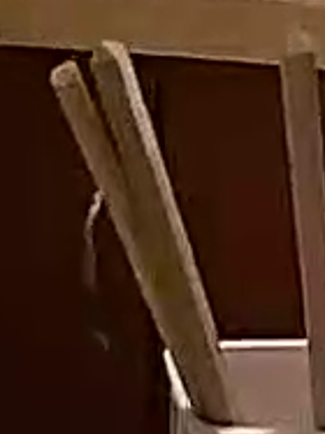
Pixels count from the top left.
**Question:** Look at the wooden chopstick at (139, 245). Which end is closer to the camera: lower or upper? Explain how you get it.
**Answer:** Ends: lower (219, 426); upper (60, 64)
Axis, upper to lower (right, down, forward): [0.33, 0.78, 0.53]
Result: the upper end

